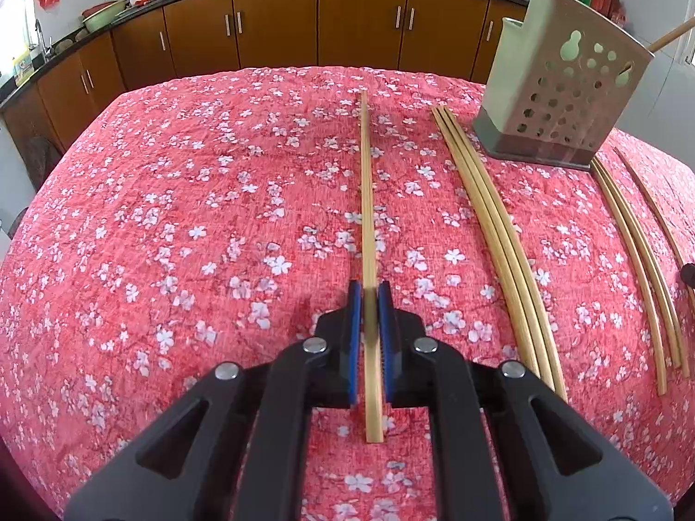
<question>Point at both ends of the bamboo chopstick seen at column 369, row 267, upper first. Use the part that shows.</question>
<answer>column 363, row 90 and column 375, row 443</answer>
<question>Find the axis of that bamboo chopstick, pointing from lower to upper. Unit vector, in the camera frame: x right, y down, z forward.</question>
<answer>[0.02, -0.85, 0.53]</answer>
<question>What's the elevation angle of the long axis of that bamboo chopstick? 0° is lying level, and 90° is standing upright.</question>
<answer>1 deg.</answer>
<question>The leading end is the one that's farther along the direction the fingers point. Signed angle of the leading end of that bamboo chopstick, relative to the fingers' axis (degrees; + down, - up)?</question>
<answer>-35</answer>
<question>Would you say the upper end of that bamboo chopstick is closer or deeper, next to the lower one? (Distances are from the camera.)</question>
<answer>Deeper.</answer>
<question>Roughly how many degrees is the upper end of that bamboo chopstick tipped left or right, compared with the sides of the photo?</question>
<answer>2 deg left.</answer>
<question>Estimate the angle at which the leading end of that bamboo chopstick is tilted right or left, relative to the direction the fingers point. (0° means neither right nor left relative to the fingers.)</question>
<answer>2 deg left.</answer>
